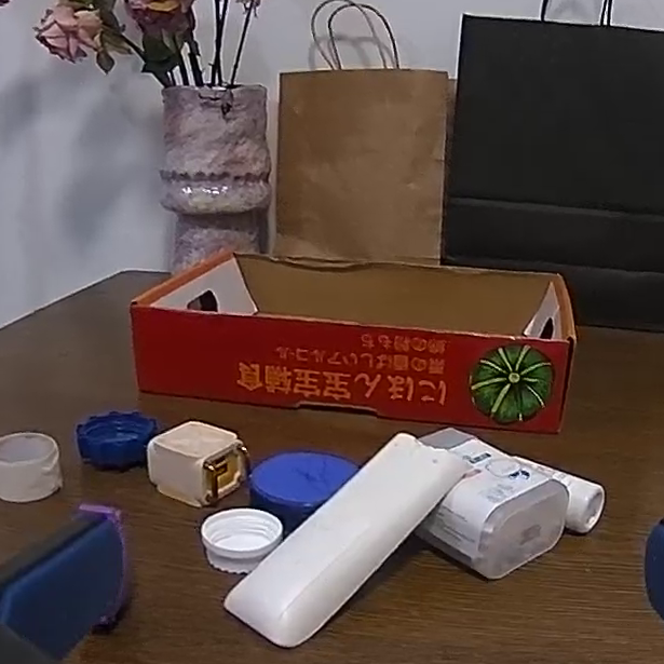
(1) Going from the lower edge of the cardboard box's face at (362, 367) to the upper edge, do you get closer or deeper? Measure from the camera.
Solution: closer
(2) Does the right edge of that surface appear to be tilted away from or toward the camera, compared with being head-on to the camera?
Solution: toward
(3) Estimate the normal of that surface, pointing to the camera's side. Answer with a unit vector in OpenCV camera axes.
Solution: (-0.23, 0.32, -0.92)
